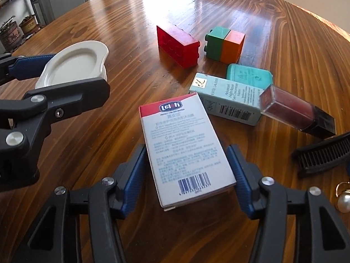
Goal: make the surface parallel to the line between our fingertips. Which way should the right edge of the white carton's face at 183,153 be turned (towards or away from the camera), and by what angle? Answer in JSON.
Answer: {"turn": "away", "degrees": 2}
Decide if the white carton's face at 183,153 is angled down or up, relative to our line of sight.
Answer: Up
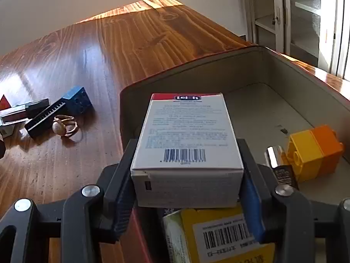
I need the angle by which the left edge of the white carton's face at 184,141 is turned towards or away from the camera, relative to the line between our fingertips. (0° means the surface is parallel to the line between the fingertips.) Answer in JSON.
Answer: {"direction": "none", "degrees": 0}
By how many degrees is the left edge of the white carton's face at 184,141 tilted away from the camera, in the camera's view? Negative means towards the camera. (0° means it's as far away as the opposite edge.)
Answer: 1
